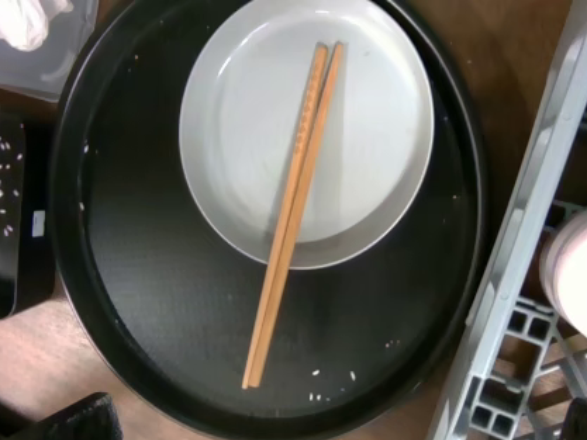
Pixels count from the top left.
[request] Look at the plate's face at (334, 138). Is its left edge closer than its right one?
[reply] no
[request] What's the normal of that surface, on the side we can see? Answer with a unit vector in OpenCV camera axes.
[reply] x=-0.42, y=0.04, z=-0.91
